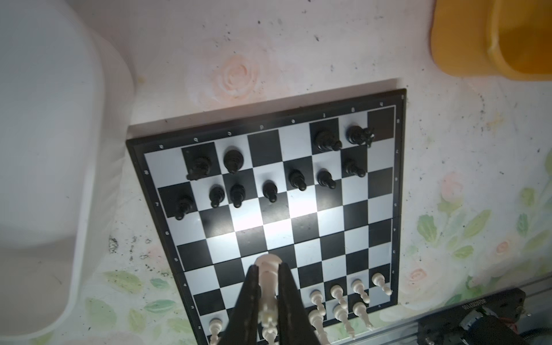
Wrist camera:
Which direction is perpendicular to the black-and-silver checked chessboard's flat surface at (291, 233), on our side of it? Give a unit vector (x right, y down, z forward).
[0.18, 0.30, -0.94]
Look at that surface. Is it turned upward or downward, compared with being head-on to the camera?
down
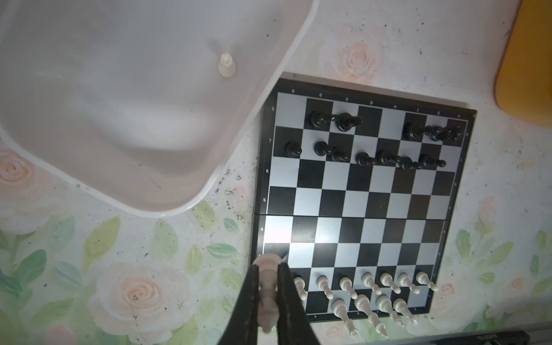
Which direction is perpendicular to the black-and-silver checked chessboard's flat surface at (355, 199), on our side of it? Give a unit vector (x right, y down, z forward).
[0.20, 0.19, -0.96]
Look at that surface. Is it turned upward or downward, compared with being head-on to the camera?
down
